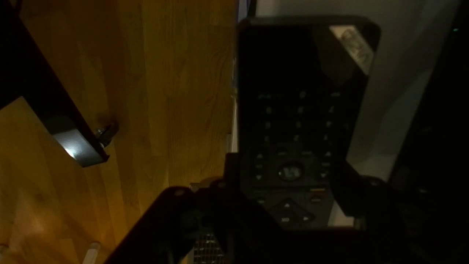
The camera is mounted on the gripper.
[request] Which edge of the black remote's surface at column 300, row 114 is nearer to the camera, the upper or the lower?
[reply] upper
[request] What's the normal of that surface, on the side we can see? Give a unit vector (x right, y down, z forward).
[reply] x=0.00, y=0.51, z=-0.86
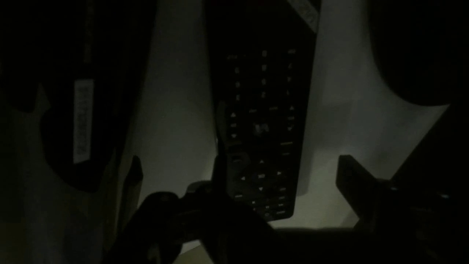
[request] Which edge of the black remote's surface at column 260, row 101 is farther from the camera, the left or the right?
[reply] right
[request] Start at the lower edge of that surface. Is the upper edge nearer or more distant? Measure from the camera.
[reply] nearer
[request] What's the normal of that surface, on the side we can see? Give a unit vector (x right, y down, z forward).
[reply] x=0.19, y=0.53, z=-0.83
